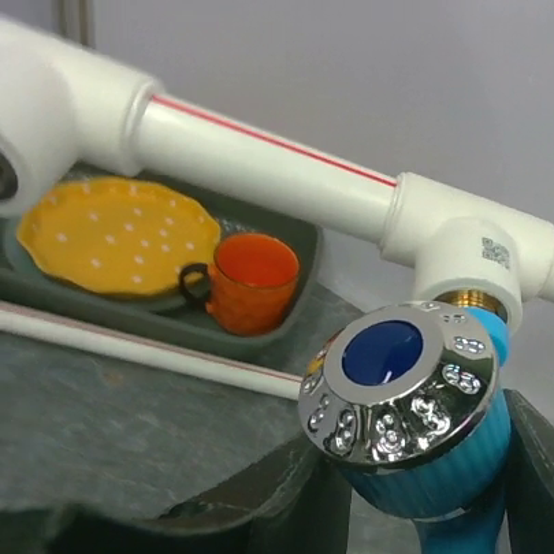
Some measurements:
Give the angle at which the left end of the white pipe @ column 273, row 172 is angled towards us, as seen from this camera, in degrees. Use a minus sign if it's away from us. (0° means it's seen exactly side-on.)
-4
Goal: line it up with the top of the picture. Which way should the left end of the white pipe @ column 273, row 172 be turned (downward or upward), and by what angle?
Turn it 20 degrees down.
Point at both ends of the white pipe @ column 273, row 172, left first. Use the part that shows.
column 139, row 122 and column 388, row 214
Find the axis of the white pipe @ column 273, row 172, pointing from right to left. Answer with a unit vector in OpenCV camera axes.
[-0.95, -0.30, 0.02]
